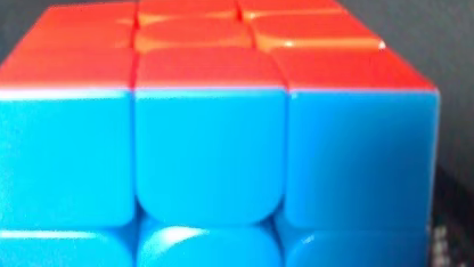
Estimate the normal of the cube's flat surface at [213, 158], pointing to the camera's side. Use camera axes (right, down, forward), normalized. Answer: x=0.13, y=0.40, z=-0.91
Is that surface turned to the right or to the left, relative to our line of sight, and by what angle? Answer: 6 degrees right
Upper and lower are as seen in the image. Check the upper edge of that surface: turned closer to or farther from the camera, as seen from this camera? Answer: closer
